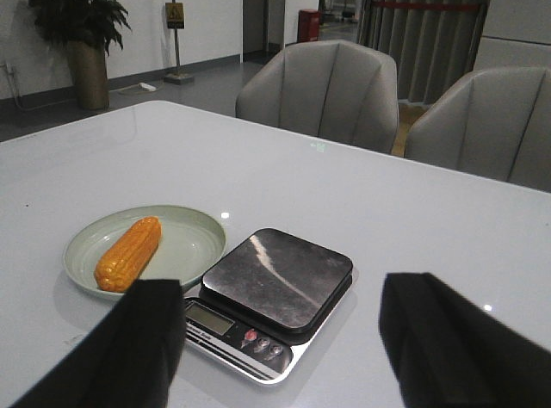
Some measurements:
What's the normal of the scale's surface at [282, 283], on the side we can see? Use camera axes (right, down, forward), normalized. x=0.03, y=-0.87, z=-0.49
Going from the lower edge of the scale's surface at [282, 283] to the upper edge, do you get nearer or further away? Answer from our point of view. further away
